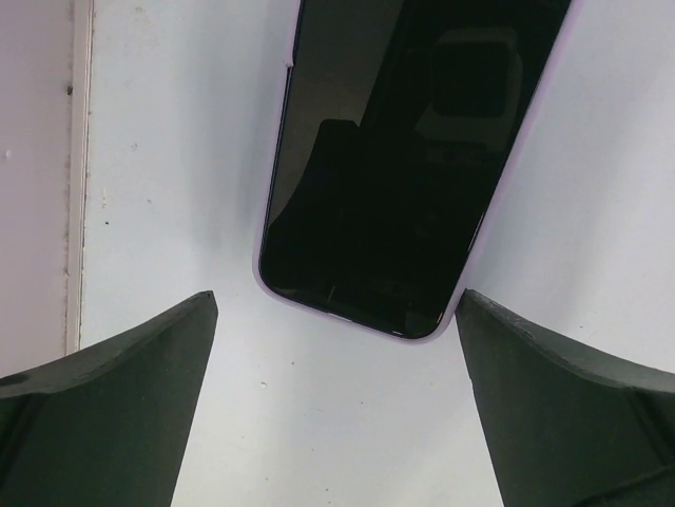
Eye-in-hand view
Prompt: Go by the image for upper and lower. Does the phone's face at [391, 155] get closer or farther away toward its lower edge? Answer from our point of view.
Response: Farther away

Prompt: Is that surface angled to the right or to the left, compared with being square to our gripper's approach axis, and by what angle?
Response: 14 degrees to the left

